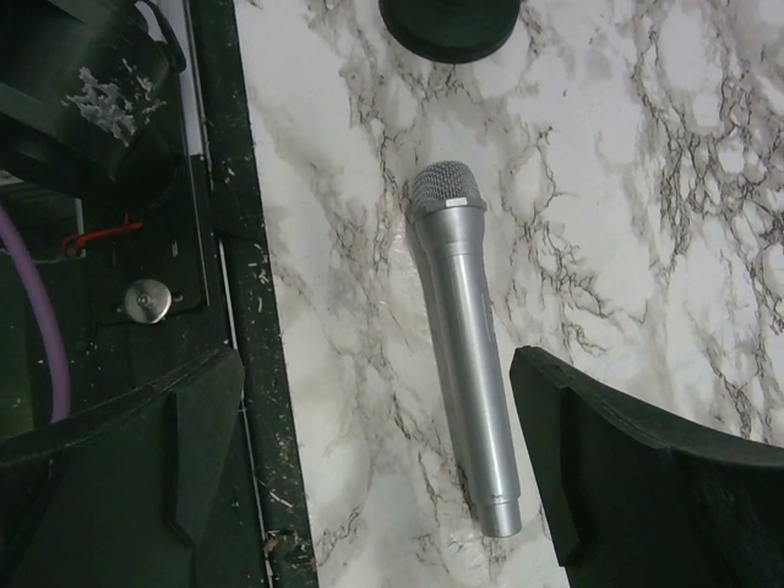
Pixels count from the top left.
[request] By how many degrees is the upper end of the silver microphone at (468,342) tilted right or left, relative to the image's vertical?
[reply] left by 10°
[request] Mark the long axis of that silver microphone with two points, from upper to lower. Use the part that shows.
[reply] (436,163) and (502,536)
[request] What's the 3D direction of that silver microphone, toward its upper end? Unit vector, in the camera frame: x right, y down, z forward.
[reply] x=-0.16, y=-0.98, z=0.09
